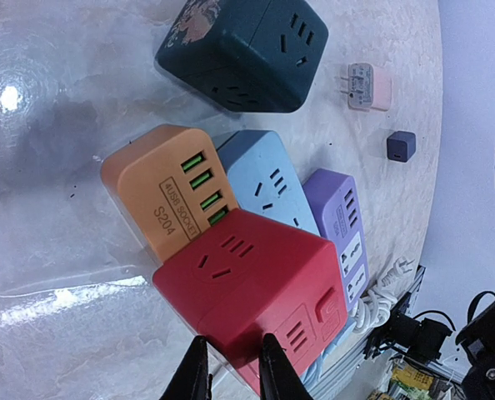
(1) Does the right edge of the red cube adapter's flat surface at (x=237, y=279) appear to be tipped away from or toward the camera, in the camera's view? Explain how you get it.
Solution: Normal (right, down, forward): x=-0.33, y=-0.76, z=-0.56
Result: Toward
